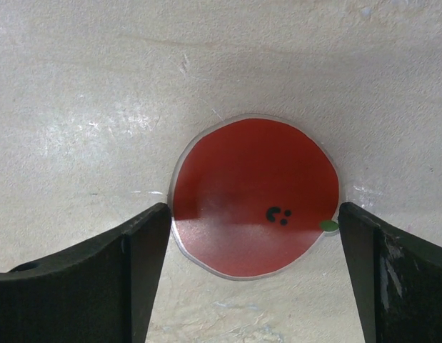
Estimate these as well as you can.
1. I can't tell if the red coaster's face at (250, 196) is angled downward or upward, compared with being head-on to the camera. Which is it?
Down.
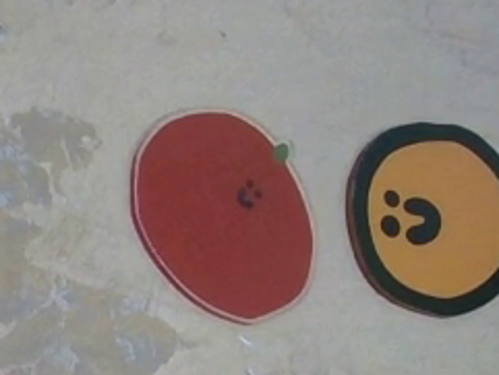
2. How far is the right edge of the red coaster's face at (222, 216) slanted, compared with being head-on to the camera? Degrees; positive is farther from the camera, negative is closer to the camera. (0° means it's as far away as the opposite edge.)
45
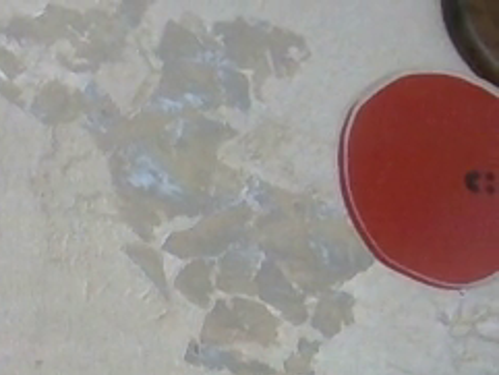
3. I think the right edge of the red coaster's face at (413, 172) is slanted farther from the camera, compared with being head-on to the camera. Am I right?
Yes.
